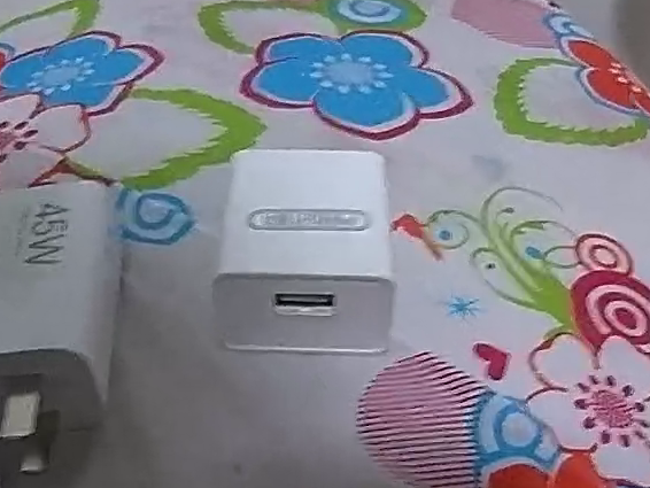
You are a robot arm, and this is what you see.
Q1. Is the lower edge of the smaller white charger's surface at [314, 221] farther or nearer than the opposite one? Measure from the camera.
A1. Nearer.

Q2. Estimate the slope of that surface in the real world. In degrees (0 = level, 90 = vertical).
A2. 3 deg.

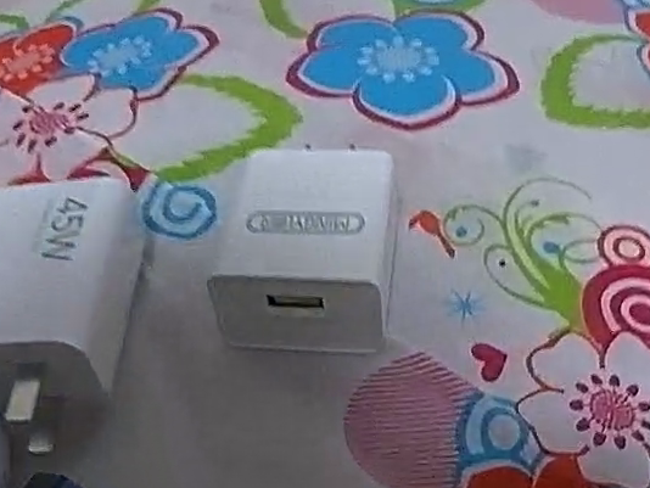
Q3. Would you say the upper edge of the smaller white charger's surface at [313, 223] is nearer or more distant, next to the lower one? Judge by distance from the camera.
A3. More distant.

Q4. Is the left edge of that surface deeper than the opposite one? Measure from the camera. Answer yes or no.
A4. Yes.

